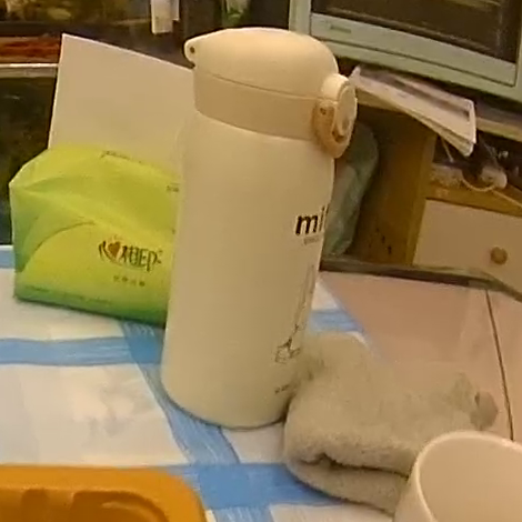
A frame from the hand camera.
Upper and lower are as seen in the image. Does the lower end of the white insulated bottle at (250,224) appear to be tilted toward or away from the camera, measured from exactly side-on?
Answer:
away
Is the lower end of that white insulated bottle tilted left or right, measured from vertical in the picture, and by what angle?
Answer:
left by 9 degrees
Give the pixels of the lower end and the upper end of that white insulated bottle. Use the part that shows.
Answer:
(213,422) and (274,27)
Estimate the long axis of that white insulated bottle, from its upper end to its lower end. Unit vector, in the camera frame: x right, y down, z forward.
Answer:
x=-0.20, y=0.90, z=0.38
